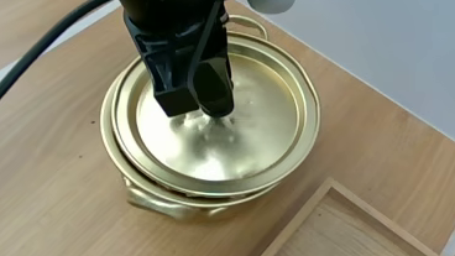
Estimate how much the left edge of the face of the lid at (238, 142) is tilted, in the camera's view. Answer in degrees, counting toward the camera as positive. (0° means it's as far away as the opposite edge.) 7
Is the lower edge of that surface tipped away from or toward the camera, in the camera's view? Toward
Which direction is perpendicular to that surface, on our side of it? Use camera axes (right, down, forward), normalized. x=0.09, y=-0.57, z=-0.82
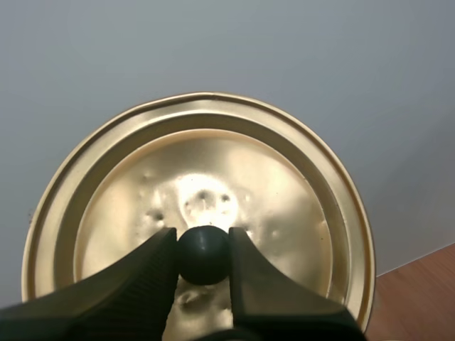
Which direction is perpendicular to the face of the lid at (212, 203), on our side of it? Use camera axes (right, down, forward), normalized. x=0.02, y=-0.17, z=-0.99
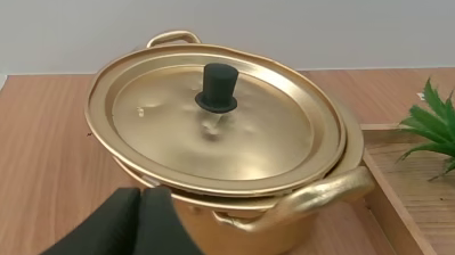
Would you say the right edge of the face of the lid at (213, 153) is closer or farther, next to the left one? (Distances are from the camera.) Farther
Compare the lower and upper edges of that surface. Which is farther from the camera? Upper
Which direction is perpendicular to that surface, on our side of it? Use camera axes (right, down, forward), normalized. x=0.12, y=-0.82, z=-0.57
